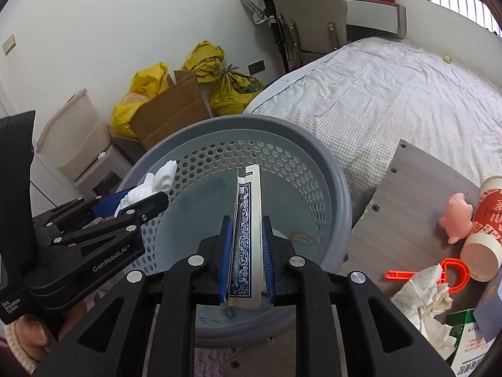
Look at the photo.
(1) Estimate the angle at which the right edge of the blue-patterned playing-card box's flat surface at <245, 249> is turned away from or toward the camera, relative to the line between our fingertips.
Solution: toward by 17 degrees
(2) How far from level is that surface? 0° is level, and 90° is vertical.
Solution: 5 degrees
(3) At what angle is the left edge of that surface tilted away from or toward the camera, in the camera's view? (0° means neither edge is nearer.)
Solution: away by 18 degrees
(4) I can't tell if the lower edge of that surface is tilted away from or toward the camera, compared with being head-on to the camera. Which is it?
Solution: toward
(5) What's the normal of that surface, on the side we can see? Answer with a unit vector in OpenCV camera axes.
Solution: [-0.27, -0.62, -0.74]
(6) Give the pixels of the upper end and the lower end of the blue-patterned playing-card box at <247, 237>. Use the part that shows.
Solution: <250, 164> and <244, 309>
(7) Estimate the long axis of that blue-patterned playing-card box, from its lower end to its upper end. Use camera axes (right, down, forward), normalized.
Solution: [0.03, -0.77, 0.63]
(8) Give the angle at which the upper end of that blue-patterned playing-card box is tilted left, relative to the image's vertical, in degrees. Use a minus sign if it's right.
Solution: -3
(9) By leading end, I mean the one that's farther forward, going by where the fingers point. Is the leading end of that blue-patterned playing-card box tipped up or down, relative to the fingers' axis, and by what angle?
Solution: up by 33 degrees
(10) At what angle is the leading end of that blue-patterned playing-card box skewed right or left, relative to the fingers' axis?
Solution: right by 3 degrees
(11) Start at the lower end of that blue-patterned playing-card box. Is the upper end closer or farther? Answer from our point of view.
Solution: farther
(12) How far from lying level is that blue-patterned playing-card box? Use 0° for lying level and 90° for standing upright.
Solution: 4 degrees
